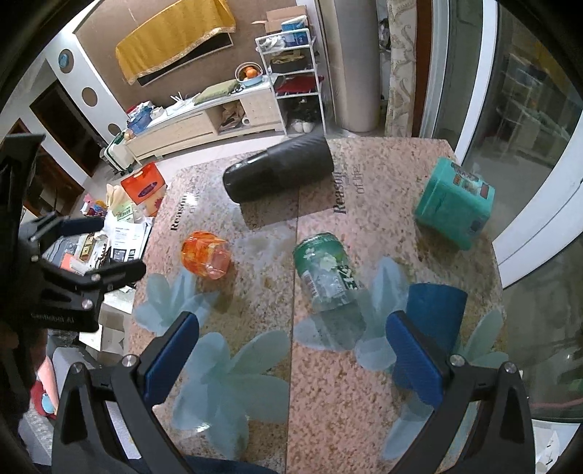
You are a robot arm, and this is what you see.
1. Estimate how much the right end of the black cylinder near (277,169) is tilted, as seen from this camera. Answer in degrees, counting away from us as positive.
-8
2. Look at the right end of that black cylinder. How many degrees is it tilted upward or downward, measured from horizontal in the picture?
Up by 20 deg
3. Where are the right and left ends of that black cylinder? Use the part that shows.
(330,152) and (225,190)
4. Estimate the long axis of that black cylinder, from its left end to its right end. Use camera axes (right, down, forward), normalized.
(0.94, -0.29, -0.16)
